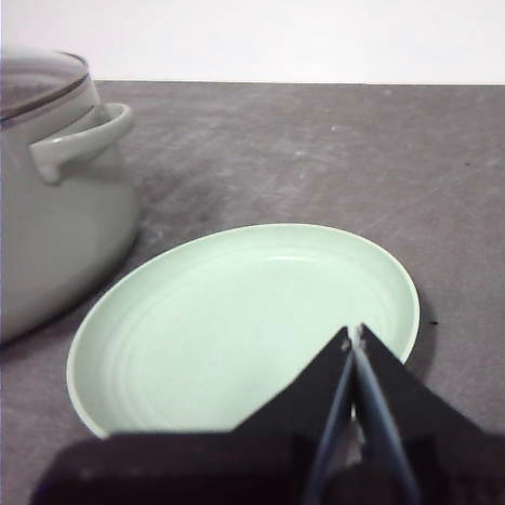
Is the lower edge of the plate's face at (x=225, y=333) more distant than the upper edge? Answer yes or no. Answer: no
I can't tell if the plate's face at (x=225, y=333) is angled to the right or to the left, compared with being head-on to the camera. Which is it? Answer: to the left
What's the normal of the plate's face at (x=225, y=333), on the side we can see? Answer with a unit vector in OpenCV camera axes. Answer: [-0.17, -0.81, -0.56]
